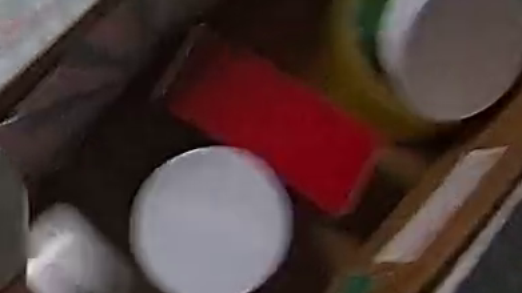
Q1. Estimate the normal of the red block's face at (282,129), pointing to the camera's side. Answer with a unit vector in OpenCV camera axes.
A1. [0.09, -0.22, -0.97]

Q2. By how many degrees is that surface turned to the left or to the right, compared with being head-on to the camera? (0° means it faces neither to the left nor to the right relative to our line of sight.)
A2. 7° right

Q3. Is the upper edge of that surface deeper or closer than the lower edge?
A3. deeper

